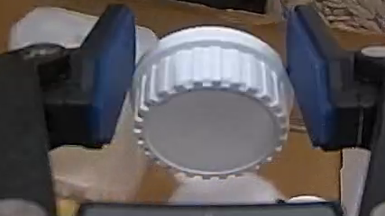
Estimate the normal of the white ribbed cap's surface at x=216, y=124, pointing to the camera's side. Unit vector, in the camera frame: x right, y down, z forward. [-0.04, 0.60, -0.80]
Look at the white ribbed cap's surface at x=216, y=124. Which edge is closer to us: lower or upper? the upper edge
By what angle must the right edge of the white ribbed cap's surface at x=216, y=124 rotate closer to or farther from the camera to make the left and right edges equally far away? turn it 1 degree farther from the camera
